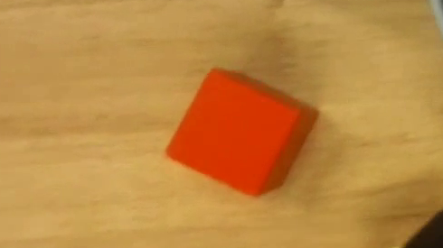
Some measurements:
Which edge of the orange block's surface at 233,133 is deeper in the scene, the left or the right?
Left.

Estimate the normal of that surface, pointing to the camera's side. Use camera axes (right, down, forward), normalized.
x=-0.33, y=0.03, z=-0.94

